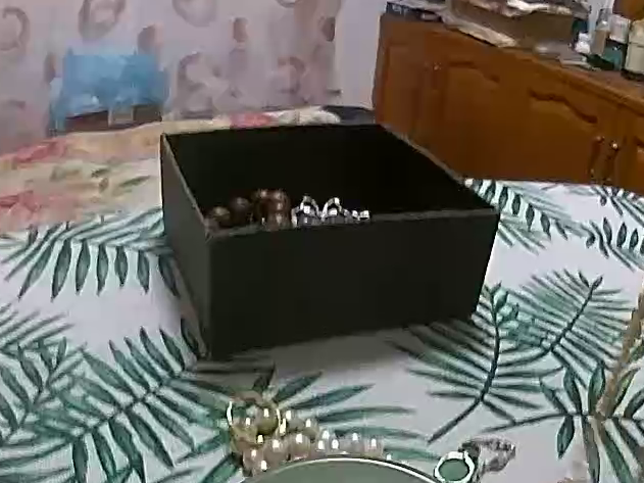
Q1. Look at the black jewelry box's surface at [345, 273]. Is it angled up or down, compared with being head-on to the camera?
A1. down

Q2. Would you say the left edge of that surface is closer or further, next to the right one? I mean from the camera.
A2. closer

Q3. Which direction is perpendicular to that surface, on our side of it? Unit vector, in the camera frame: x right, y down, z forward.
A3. x=0.35, y=0.48, z=-0.81

